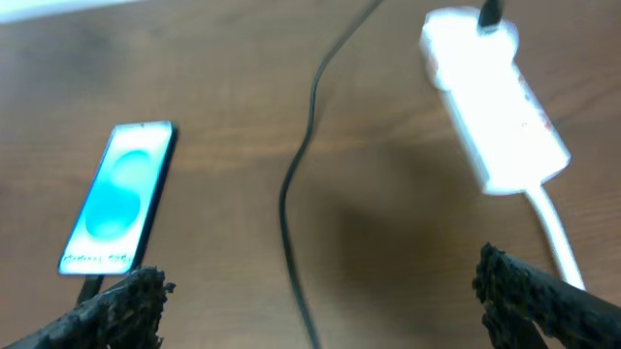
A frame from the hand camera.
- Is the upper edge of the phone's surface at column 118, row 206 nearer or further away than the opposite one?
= further away
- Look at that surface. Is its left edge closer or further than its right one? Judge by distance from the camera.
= further
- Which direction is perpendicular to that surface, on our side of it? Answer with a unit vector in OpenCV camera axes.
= [-0.13, -0.48, -0.87]
